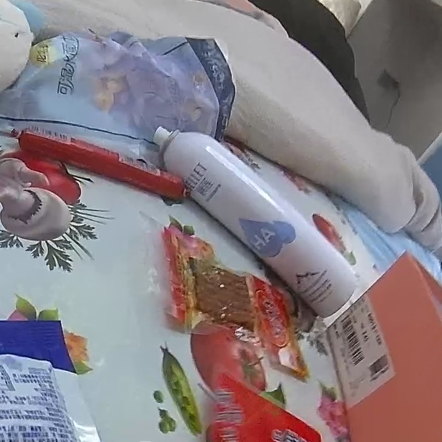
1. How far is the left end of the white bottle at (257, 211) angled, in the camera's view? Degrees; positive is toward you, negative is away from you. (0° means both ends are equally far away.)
3
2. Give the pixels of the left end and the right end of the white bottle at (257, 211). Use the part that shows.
(159, 126) and (344, 305)
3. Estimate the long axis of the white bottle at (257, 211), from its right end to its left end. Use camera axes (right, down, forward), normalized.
[-0.74, -0.67, -0.01]
